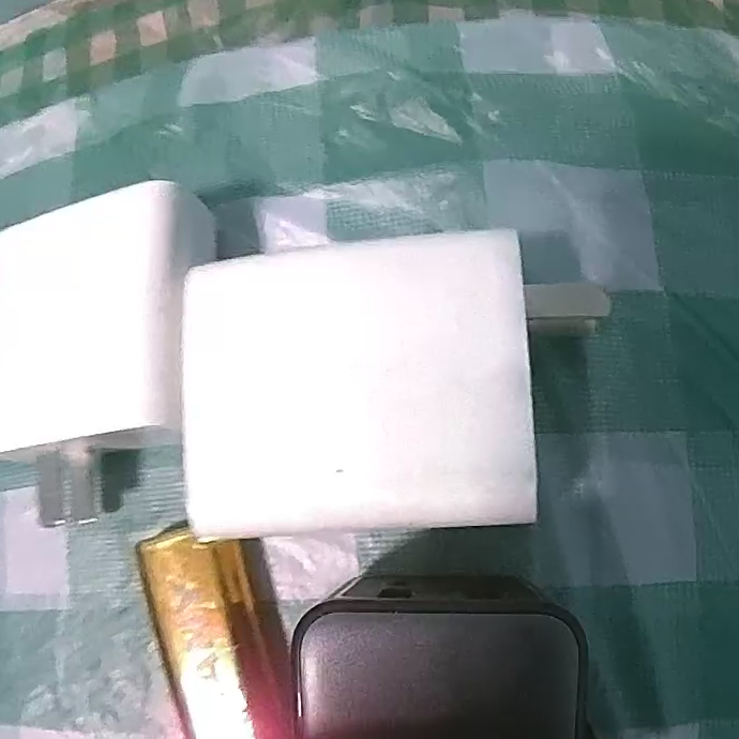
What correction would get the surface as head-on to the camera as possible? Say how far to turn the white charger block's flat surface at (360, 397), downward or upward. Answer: Turn it 11 degrees downward.
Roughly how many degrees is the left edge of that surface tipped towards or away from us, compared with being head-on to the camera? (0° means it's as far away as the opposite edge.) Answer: 12 degrees away from us.
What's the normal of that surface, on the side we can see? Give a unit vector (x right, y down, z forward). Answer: [-0.18, -0.22, -0.96]
